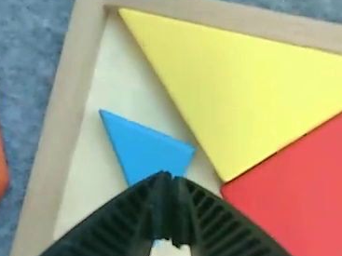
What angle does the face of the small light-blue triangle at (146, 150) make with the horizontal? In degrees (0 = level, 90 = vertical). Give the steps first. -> Normal (right, down, forward): [-0.20, 0.01, -0.98]
Up: [-0.09, -0.03, -1.00]
Result: 7 deg
